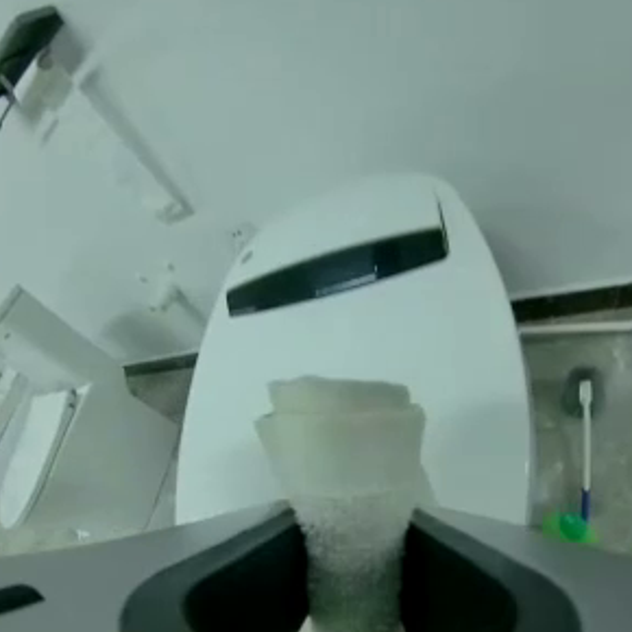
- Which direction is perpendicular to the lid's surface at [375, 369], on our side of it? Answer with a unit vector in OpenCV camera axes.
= x=-0.49, y=-0.50, z=-0.71
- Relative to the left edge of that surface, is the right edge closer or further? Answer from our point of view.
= Closer
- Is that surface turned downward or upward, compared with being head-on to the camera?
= Upward
